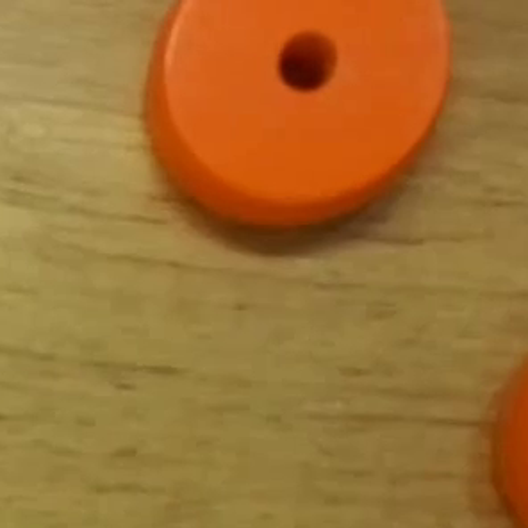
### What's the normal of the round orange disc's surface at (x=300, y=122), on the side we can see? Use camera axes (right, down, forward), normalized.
(0.21, -0.23, -0.95)

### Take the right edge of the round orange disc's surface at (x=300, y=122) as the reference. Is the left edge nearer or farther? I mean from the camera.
Nearer

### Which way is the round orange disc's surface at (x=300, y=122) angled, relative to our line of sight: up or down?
Up

